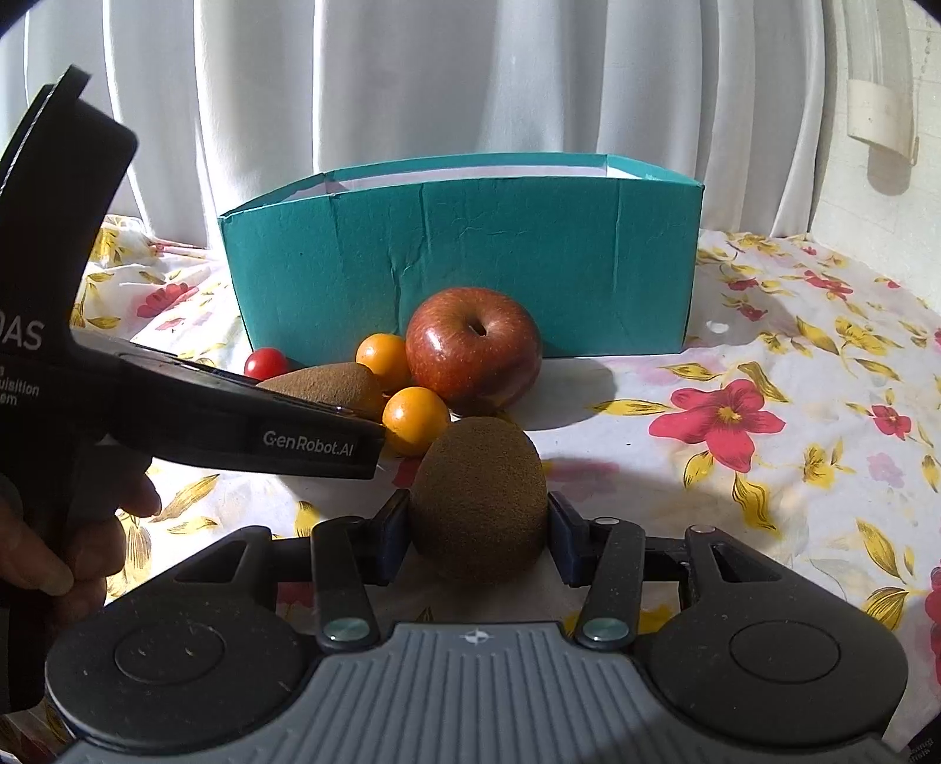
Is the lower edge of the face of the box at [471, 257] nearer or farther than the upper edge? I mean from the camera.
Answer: Farther
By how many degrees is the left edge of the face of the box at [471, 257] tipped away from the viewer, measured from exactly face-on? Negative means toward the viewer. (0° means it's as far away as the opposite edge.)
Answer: 1
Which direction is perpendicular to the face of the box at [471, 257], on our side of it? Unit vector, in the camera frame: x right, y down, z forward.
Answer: (-0.01, 0.56, -0.83)
